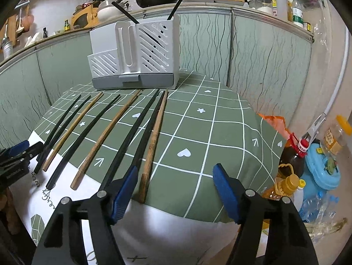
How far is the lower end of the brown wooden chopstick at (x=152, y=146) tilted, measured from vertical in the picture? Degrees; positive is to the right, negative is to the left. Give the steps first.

Ends: lower (x=140, y=203); upper (x=167, y=89)
Result: -14

